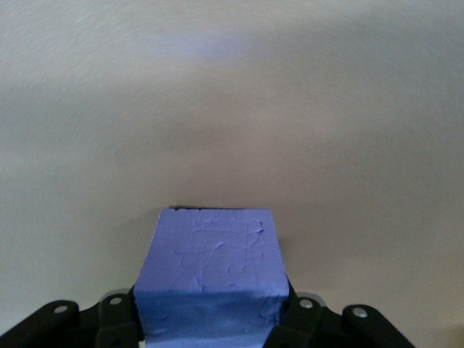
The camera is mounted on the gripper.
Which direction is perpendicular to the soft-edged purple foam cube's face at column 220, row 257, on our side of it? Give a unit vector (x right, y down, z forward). x=0.08, y=-0.89, z=-0.45
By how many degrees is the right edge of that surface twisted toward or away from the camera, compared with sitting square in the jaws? 6 degrees away from the camera
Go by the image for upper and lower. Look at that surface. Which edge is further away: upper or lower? The upper edge
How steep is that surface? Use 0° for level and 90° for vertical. 89 degrees
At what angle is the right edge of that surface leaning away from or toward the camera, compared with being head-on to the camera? 5 degrees away from the camera
